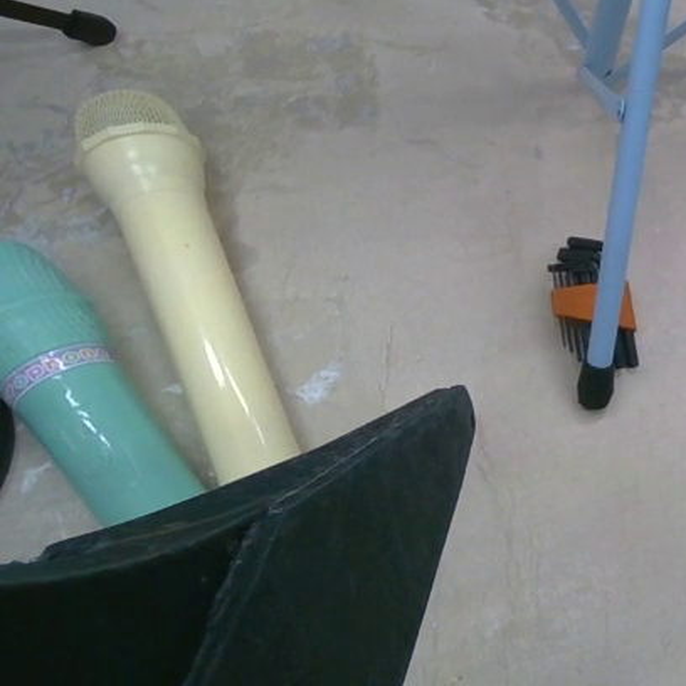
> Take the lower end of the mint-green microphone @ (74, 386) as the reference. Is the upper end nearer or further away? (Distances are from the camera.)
Further away.
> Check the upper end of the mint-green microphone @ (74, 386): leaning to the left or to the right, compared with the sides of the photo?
Left.
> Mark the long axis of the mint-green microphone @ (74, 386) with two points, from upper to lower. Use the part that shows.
(4, 242) and (139, 521)
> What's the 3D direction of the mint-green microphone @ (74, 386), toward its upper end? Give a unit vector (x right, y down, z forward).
x=-0.43, y=-0.83, z=0.35
